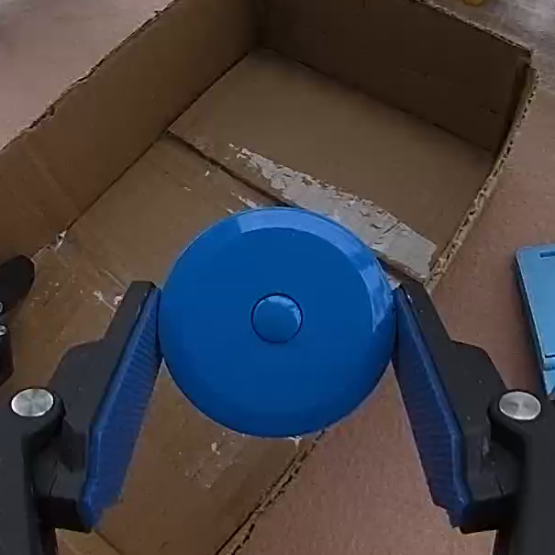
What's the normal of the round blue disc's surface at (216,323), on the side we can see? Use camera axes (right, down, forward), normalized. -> (-0.02, -0.21, -0.98)
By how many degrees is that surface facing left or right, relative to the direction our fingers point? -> 2 degrees left
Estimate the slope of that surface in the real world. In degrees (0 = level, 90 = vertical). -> 13 degrees
